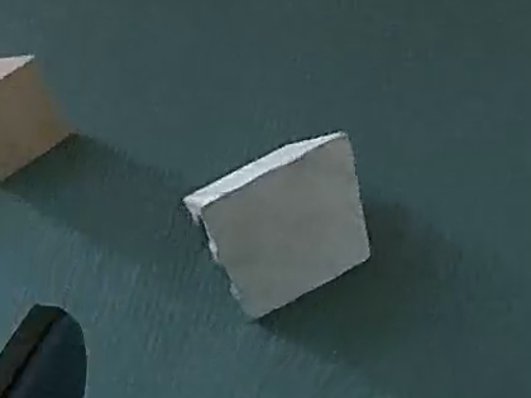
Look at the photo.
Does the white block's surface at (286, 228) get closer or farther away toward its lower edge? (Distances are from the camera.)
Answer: farther away
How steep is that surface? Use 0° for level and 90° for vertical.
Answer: 88°
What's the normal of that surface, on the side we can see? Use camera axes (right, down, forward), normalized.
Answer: x=0.36, y=0.65, z=-0.67
